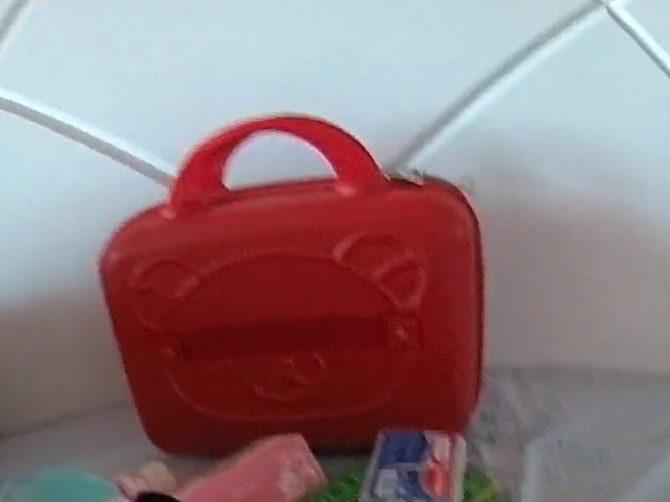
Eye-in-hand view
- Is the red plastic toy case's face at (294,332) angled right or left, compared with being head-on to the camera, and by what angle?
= 11 degrees left
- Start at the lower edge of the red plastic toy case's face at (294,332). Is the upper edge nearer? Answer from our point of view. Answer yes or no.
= Yes
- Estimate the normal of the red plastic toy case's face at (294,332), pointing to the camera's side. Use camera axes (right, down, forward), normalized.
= x=-0.14, y=0.20, z=-0.97
